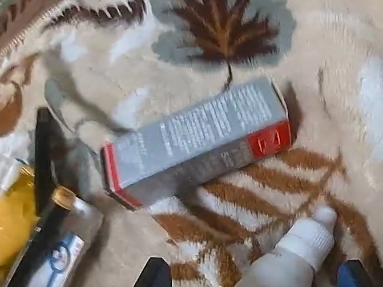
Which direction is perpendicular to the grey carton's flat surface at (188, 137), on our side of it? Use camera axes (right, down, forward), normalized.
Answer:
[-0.31, -0.43, -0.85]
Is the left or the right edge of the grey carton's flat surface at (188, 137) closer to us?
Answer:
The right edge.
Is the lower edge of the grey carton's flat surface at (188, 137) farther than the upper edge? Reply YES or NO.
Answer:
NO
